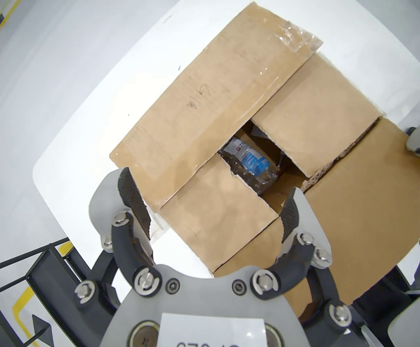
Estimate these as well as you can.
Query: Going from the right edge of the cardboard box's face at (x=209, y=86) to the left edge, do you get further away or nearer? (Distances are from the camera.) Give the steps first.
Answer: Normal (right, down, forward): x=-0.15, y=0.02, z=-0.99
Result: Further away.
